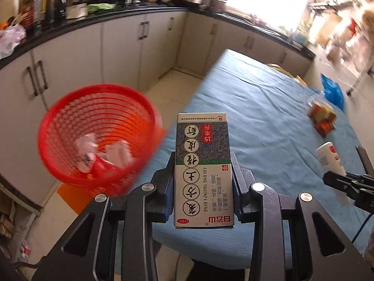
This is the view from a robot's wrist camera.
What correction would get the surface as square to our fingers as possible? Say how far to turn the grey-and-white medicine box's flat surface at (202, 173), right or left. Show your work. Normal (right, down, forward): (-0.10, -0.35, -0.93)
Fingers: (0.08, -0.42, 0.91)
Result: Turn it right by 2°.
